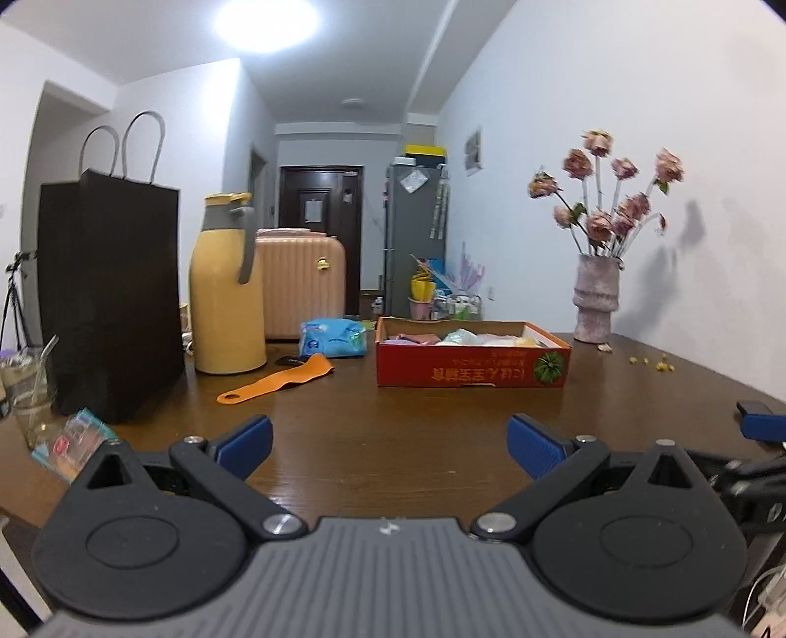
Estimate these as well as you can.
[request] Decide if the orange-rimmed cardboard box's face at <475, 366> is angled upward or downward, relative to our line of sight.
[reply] down
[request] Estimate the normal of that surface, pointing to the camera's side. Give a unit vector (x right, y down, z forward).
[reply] x=0.01, y=0.22, z=-0.98
